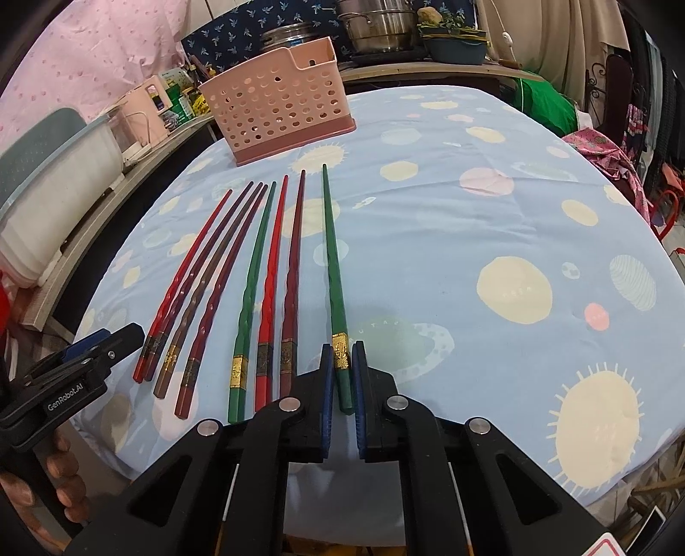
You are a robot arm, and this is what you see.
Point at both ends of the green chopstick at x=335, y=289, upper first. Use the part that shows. x=324, y=164 and x=347, y=414
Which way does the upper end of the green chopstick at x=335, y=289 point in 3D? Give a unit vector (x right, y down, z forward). (-0.09, -0.75, 0.66)
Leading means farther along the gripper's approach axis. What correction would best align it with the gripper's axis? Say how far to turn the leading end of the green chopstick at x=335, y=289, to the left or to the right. Turn it right by 6°
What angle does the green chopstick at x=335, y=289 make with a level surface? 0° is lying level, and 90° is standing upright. 1°
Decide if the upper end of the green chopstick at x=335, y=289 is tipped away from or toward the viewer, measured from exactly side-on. Away
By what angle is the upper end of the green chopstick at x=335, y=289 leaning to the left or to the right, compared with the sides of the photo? Left by 5°
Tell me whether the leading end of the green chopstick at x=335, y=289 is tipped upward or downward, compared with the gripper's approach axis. Up
